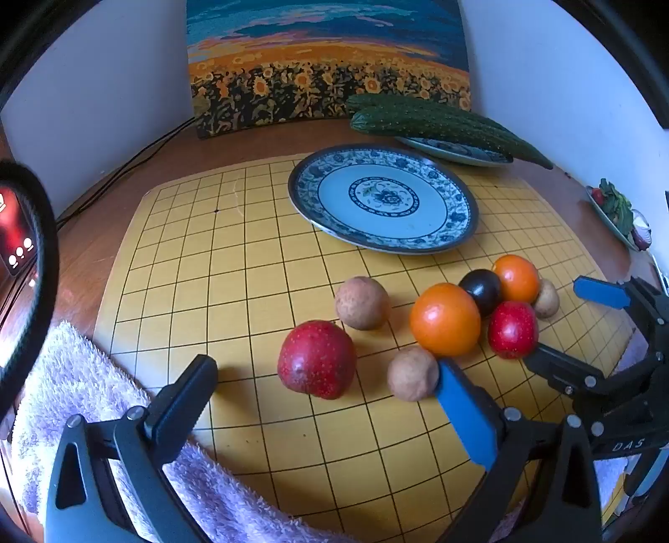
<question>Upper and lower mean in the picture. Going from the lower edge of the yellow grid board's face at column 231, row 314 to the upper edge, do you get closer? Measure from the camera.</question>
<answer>No.</answer>
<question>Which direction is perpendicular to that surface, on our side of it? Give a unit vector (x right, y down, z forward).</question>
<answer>x=0.03, y=-0.63, z=-0.77</answer>
